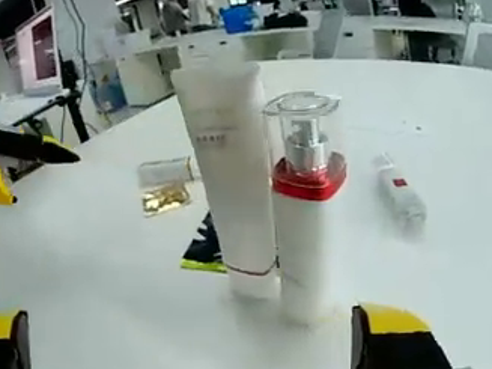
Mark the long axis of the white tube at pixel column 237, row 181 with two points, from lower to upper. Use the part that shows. column 258, row 301 and column 211, row 61
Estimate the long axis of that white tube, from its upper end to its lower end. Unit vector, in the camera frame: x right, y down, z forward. x=0.16, y=0.87, z=0.47
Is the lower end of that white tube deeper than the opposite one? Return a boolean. true
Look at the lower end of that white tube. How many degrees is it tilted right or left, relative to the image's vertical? right by 11°
